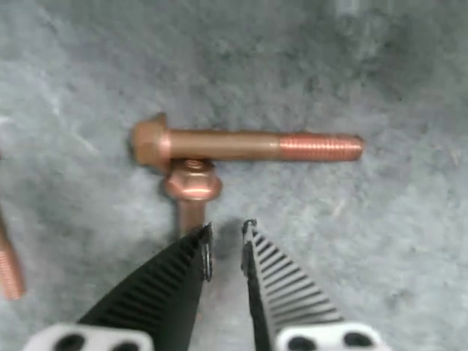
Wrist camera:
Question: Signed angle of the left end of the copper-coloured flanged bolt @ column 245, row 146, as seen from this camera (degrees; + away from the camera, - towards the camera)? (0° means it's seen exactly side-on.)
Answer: -5

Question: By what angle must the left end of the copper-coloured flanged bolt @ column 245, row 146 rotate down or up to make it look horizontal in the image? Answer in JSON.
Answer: {"turn": "down", "degrees": 1}

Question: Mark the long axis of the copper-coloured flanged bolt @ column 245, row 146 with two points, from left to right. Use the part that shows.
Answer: column 131, row 143 and column 363, row 149

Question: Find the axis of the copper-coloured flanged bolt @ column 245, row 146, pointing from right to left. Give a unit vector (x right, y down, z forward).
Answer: [-1.00, -0.02, -0.05]

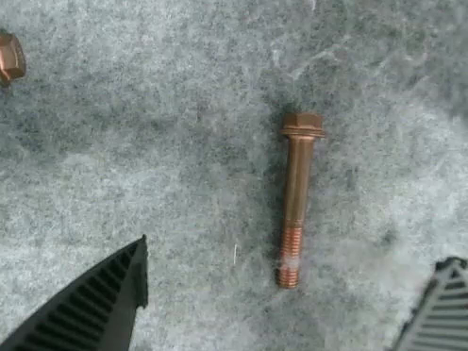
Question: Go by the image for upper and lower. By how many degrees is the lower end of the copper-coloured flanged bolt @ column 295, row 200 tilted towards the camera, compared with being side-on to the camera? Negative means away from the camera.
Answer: -7

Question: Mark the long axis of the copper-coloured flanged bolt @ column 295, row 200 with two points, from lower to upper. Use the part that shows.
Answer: column 287, row 288 and column 304, row 113

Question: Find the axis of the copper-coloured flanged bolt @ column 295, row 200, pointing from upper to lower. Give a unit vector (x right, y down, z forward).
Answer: [-0.08, 0.99, 0.07]

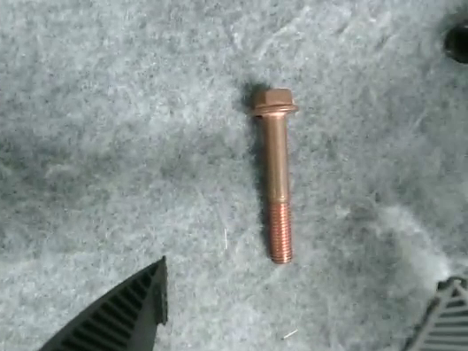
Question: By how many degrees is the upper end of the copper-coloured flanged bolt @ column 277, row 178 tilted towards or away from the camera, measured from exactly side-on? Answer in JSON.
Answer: {"direction": "towards", "degrees": 6}

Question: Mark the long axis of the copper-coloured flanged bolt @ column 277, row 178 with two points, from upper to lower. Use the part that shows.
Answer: column 273, row 89 and column 282, row 263

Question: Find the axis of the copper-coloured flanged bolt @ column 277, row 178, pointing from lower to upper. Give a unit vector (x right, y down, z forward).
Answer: [-0.07, -0.99, -0.08]

